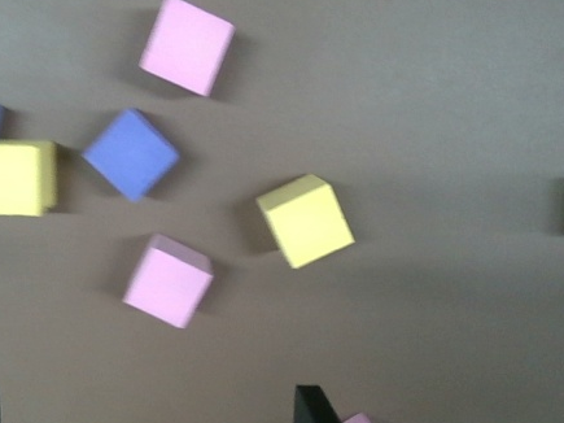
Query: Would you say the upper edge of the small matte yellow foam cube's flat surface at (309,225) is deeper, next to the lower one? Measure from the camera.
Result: No.
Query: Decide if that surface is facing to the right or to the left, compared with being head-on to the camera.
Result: Right.
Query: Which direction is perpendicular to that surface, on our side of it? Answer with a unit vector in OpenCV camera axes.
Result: (0.18, 0.18, -0.97)
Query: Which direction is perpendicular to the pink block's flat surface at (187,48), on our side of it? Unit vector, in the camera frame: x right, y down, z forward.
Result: (0.20, 0.22, -0.96)
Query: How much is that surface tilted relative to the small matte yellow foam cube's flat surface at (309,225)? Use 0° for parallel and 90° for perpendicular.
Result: 2 degrees.
